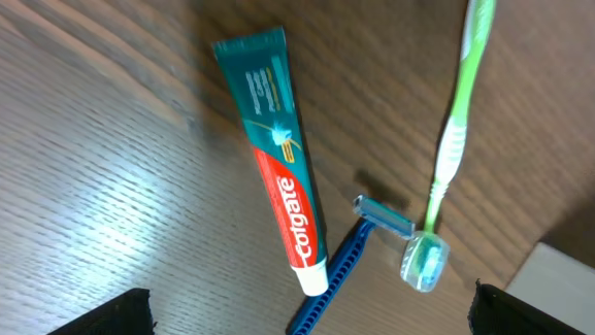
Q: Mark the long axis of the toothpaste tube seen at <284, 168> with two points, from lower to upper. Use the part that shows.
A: <318, 295> and <249, 34>
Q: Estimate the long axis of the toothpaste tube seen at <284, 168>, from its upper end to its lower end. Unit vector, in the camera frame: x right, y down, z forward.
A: [0.24, 0.95, 0.20]
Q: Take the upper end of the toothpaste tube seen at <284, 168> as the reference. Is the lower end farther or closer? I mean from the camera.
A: farther
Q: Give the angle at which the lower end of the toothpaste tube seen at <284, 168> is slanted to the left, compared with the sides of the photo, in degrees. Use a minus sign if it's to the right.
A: -15
